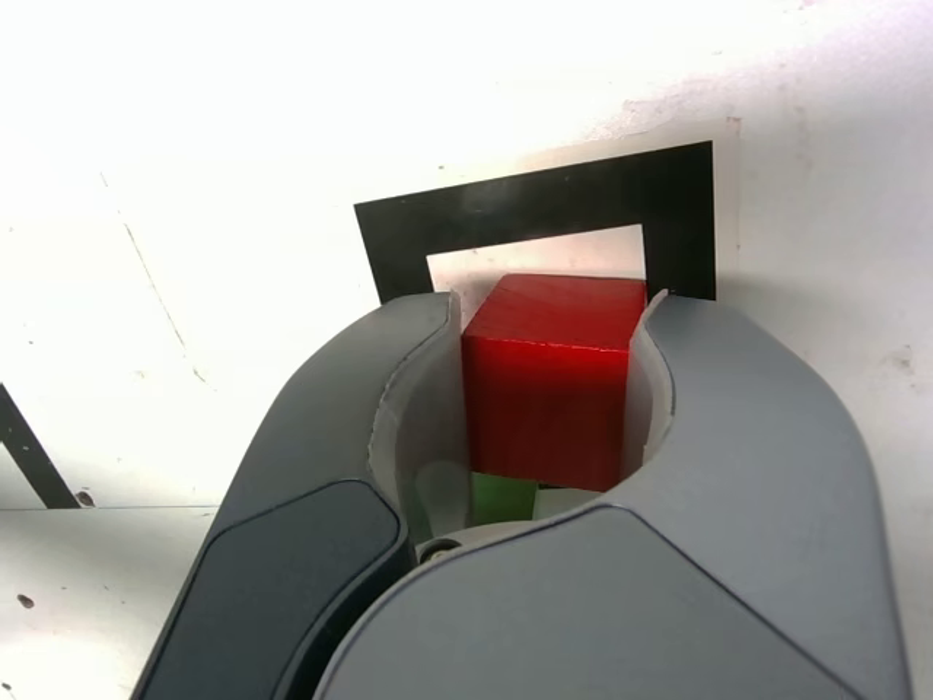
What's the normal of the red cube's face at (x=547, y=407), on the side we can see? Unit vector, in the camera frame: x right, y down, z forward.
x=-0.31, y=0.32, z=-0.90
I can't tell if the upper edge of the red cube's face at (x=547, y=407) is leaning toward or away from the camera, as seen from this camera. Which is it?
Toward the camera
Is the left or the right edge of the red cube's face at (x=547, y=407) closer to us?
The right edge
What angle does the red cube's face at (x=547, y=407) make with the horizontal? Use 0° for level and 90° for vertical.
10 degrees
